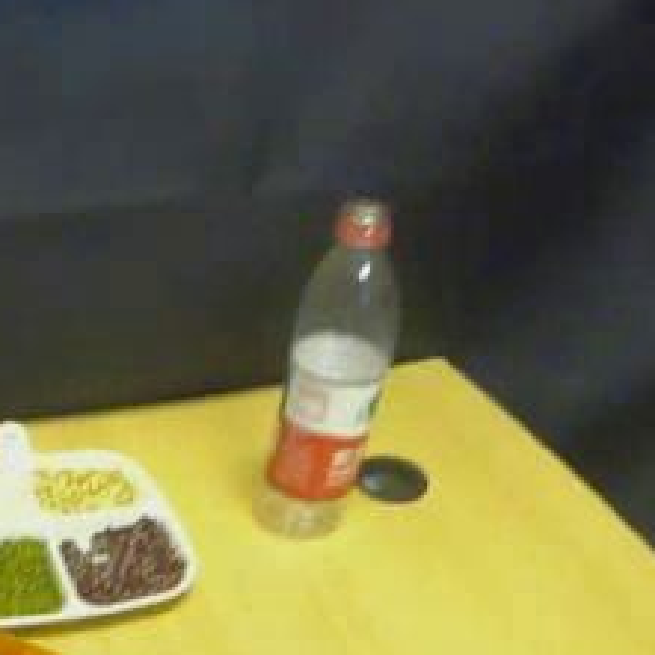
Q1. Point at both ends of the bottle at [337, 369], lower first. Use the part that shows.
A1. [290, 536] and [367, 199]

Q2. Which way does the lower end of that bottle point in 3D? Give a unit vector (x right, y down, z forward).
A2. (-0.17, 0.95, 0.25)

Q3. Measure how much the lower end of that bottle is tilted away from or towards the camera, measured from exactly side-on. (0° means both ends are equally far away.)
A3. away by 17 degrees

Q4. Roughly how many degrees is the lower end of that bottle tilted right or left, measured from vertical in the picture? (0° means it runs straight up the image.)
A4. left by 13 degrees

